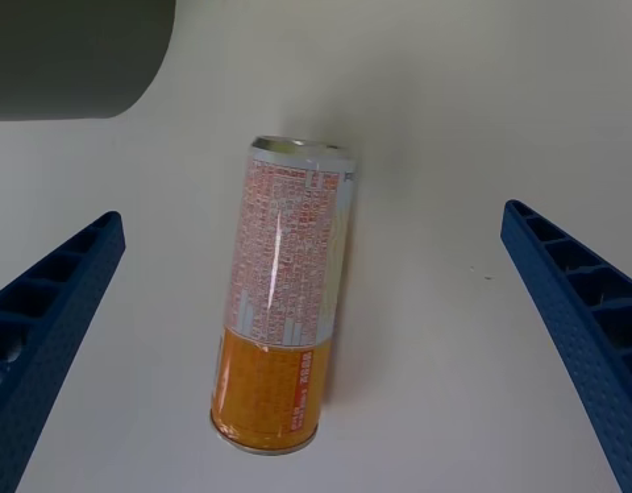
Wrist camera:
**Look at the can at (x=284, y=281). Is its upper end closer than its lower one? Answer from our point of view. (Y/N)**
Y

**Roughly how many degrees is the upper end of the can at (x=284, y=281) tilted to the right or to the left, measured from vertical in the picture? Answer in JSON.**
{"direction": "right", "degrees": 8}

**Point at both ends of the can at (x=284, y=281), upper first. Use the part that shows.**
(x=303, y=140) and (x=261, y=453)

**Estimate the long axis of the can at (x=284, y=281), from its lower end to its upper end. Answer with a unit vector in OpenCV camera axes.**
x=0.13, y=-0.97, z=-0.22

